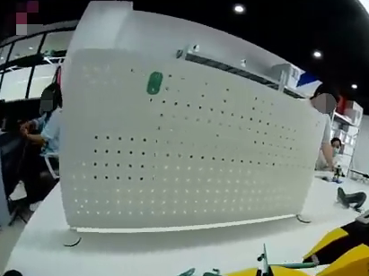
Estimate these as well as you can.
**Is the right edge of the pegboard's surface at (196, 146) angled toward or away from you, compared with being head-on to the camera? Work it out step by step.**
Normal (right, down, forward): x=0.23, y=0.14, z=-0.96
Result: Away.

